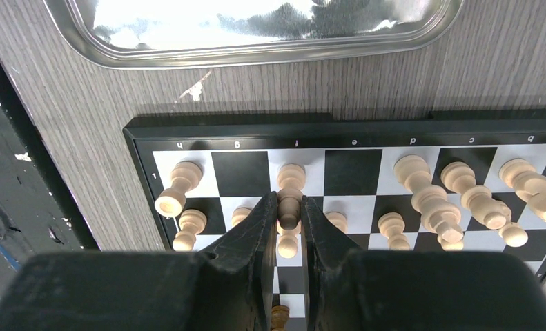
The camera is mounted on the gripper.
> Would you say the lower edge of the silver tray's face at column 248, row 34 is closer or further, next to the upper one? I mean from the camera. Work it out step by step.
Normal (right, down, forward): [-0.07, 0.54, -0.84]
Result: Further.
